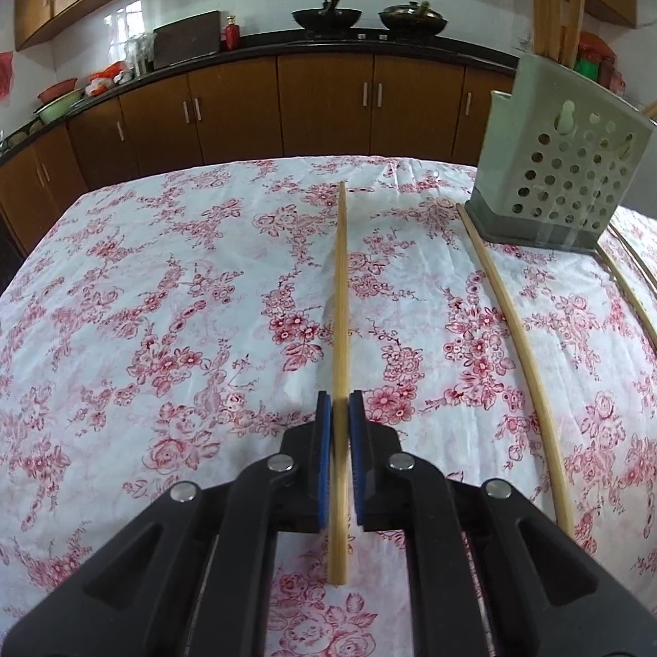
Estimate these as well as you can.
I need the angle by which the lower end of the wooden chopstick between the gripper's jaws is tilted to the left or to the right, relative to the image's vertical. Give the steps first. Ends: lower (338, 585); upper (342, 181)
Result: 0 degrees
